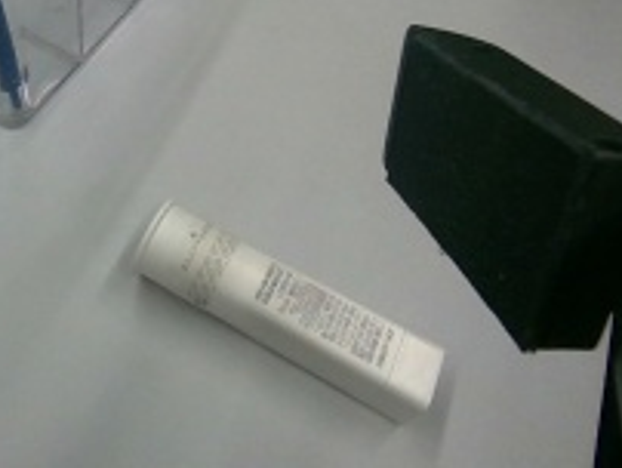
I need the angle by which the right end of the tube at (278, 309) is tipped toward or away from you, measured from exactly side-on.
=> Away by 3°
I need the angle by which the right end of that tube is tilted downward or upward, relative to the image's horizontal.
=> Down by 30°
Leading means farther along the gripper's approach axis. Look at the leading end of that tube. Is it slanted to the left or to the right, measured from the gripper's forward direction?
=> Left
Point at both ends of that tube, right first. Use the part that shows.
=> (434, 397) and (144, 232)
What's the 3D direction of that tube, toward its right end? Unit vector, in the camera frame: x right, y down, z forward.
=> (0.89, 0.46, 0.05)
